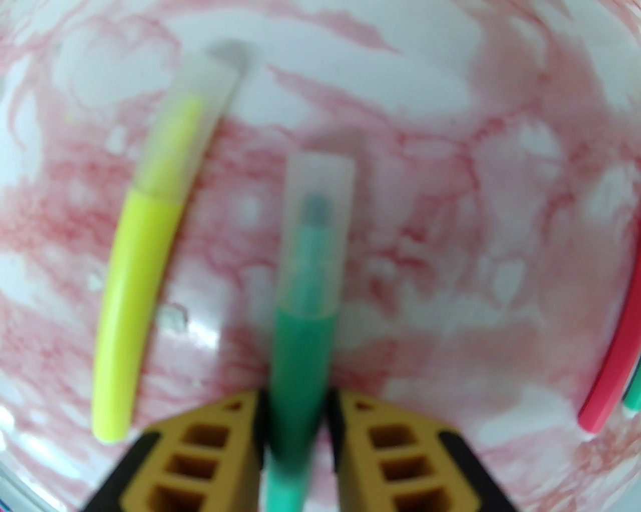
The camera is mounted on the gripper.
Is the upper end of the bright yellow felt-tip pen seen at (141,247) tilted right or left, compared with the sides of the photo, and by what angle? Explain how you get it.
Ends: upper (213,57); lower (110,443)
Result: 15° right.
